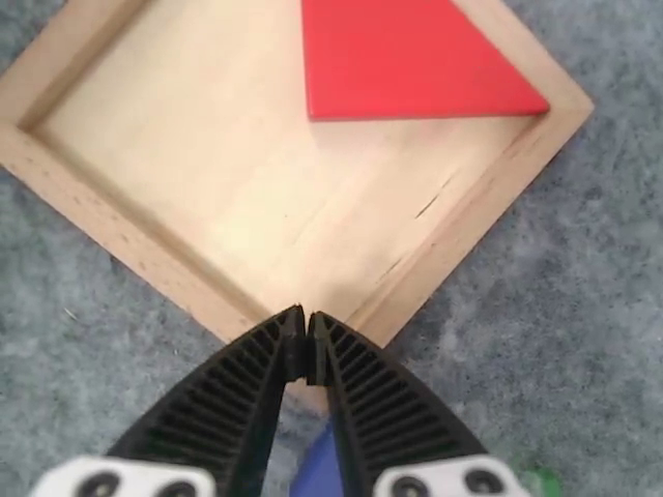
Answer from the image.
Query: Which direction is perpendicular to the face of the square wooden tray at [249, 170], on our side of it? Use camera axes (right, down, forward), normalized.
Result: (0.10, 0.12, -0.99)
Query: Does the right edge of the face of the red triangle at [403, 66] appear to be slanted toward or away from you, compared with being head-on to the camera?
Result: away
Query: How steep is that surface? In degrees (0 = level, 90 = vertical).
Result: 1 degree
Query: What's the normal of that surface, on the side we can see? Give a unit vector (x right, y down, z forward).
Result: (0.09, 0.11, -0.99)
